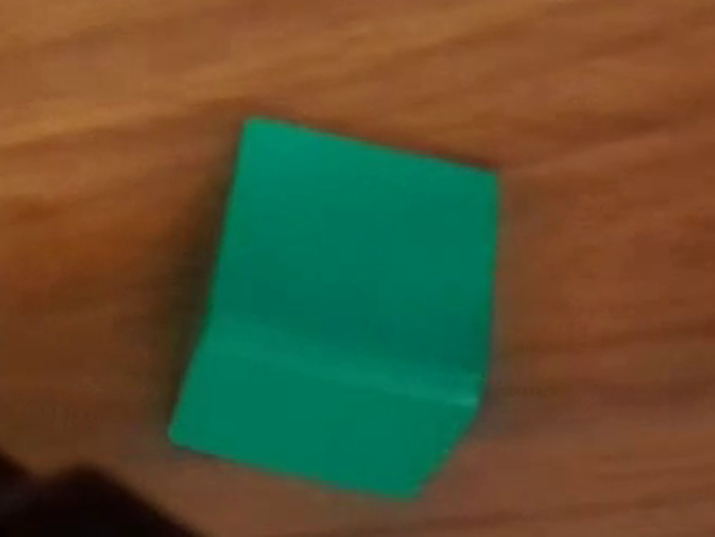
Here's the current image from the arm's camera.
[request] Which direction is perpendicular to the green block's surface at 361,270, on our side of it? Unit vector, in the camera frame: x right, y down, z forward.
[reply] (0.16, -0.55, -0.82)
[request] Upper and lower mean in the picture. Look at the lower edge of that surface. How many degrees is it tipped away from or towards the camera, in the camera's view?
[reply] 34° towards
